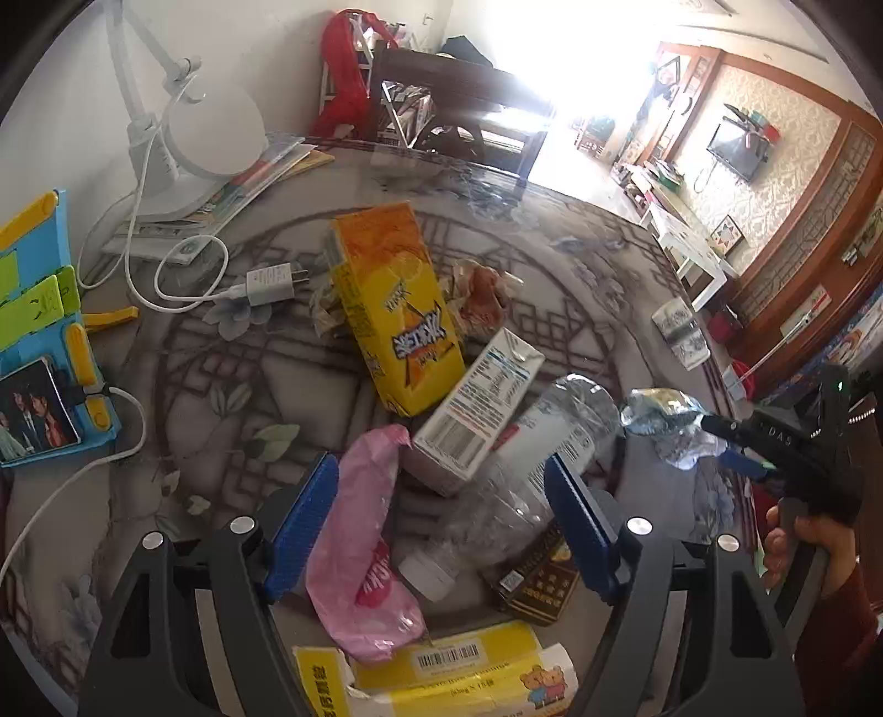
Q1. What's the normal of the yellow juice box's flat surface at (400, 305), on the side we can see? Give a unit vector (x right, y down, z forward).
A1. (0.57, 0.03, -0.82)

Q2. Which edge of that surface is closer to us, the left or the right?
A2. the left edge

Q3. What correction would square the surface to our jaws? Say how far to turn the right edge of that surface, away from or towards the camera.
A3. turn it towards the camera by 34 deg

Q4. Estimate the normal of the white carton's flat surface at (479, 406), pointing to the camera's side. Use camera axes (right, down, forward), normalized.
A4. (0.22, -0.57, -0.79)

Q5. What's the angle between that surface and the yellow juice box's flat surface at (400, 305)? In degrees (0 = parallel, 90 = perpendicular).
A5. 41 deg

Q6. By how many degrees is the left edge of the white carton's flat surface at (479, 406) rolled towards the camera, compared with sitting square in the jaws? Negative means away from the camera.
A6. 12

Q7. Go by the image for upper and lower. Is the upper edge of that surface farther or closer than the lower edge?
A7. farther

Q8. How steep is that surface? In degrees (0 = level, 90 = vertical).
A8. 0 deg

